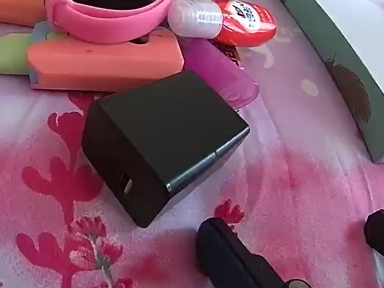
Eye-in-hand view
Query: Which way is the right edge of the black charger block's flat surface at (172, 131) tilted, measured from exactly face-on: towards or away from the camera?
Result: away
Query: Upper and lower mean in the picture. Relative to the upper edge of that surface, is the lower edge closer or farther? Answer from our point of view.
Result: closer
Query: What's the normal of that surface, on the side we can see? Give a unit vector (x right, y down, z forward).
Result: (0.41, -0.59, -0.69)
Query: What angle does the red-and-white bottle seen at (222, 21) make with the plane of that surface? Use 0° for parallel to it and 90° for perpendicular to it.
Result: 2°
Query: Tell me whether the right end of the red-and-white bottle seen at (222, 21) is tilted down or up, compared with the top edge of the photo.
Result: down
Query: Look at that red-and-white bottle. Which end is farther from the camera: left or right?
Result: right
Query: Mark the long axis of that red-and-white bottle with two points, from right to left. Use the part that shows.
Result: (276, 31) and (168, 14)
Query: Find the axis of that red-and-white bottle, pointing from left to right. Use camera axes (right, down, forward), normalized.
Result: (0.79, -0.09, 0.60)
